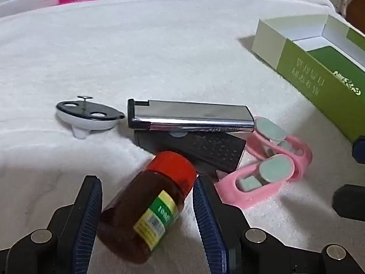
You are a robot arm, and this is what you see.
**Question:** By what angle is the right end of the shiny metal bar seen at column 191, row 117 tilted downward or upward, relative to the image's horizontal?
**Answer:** Down by 2 degrees

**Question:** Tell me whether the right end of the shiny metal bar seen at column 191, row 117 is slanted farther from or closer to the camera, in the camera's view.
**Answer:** Farther

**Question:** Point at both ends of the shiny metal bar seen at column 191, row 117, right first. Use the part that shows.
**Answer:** column 255, row 120 and column 126, row 114

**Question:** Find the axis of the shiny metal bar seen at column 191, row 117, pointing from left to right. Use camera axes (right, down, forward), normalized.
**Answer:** [0.97, 0.03, 0.23]

